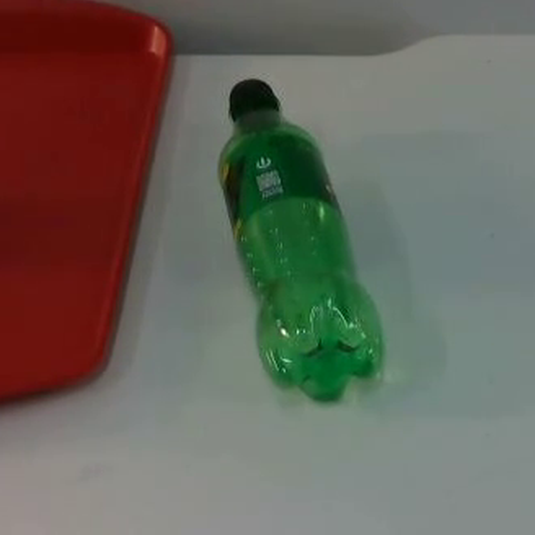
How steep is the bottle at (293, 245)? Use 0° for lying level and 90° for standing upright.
8°.
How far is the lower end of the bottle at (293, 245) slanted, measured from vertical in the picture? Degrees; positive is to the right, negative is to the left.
17
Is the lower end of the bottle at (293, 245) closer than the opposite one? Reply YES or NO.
YES
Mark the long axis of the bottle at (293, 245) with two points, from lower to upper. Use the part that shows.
(340, 397) and (242, 81)
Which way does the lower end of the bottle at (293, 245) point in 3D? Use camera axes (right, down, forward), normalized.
(0.20, 0.73, -0.65)
